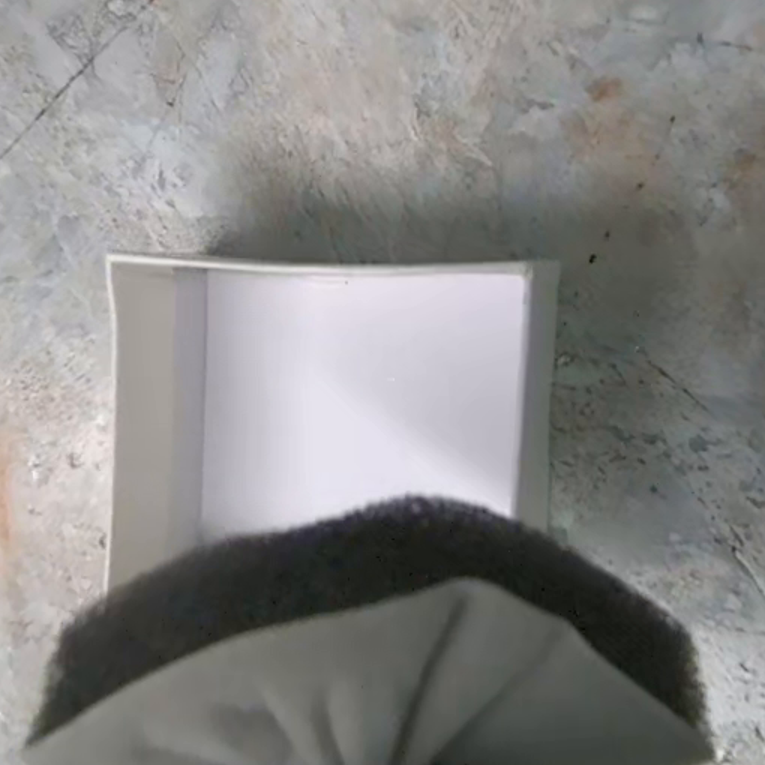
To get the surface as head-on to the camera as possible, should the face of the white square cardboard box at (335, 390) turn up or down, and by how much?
turn it up by 6 deg
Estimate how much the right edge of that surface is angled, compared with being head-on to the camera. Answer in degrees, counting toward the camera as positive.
18
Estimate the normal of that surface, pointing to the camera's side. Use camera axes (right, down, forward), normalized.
x=-0.26, y=0.10, z=-0.96
